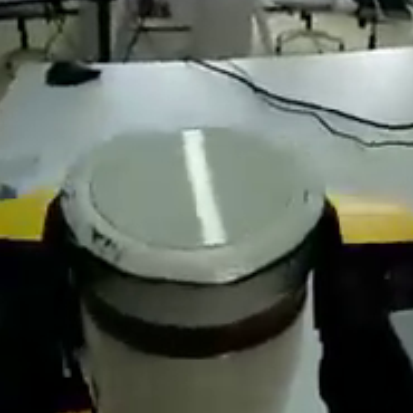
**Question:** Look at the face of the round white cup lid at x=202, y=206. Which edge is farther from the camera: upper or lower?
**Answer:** Upper

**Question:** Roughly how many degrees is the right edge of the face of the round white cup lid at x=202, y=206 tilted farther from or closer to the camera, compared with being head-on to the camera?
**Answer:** Farther by 4°

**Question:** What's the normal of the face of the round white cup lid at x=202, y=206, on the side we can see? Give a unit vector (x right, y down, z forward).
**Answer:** x=0.06, y=-0.71, z=-0.70

